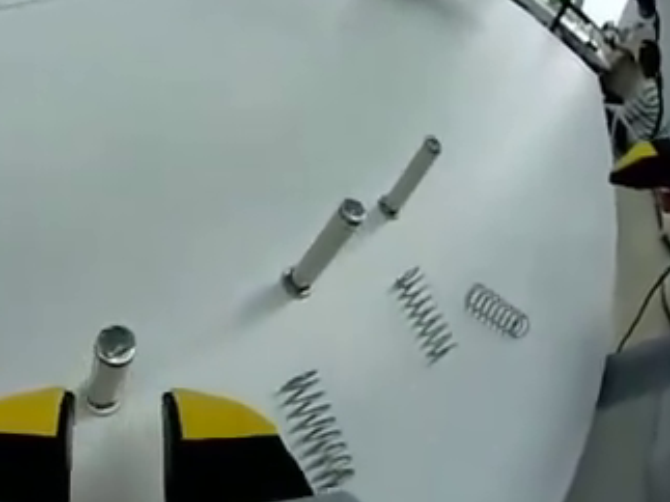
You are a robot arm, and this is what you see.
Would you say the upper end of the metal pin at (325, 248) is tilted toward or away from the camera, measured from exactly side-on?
toward
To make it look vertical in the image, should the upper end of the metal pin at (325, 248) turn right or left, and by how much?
turn it left by 39°
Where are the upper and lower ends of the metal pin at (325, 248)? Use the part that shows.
(360, 202) and (287, 292)
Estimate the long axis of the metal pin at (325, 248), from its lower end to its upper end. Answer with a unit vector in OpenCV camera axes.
(0.47, -0.54, -0.70)
